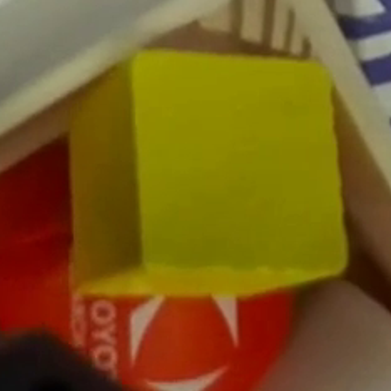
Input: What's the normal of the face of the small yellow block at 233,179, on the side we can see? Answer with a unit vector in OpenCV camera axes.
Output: x=0.29, y=-0.20, z=-0.94
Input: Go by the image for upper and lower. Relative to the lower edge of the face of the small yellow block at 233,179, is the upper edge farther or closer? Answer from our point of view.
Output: farther
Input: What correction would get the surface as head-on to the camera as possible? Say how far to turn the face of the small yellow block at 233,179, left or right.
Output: turn it 19° left
